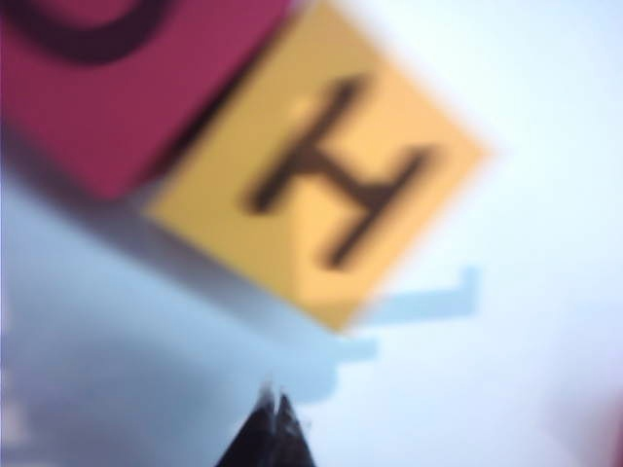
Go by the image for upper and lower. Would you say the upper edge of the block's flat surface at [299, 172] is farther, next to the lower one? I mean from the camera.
No
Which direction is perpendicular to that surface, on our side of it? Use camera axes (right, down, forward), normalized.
[0.10, 0.33, -0.94]
